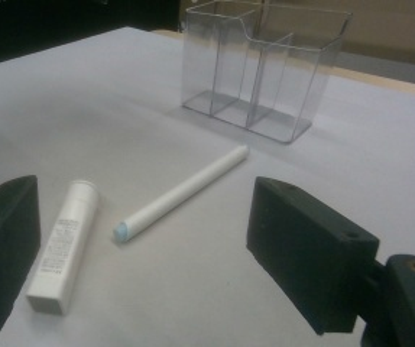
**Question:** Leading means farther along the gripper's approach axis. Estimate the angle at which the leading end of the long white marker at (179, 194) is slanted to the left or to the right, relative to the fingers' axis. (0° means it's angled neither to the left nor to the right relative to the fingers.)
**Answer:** To the right by 54°.

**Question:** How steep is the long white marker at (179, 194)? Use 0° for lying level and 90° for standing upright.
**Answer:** 0°.

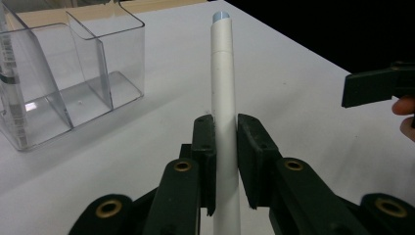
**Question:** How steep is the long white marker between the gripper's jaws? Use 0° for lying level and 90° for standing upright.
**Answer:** 25°.

